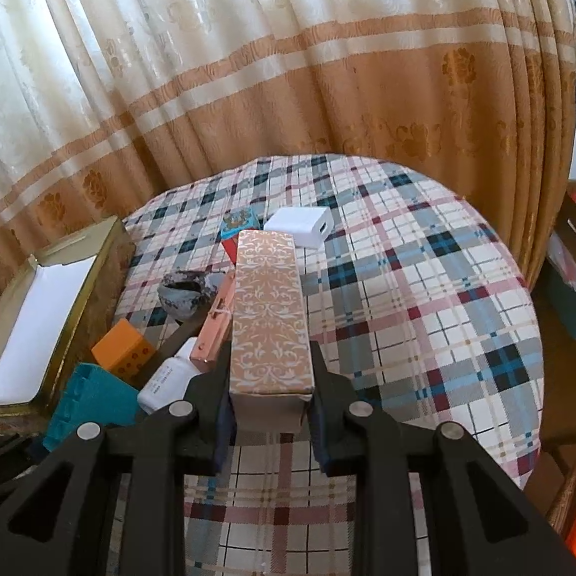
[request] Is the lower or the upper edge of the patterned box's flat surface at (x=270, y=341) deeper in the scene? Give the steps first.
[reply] Normal (right, down, forward): (0.05, -0.65, -0.76)
Result: Upper.
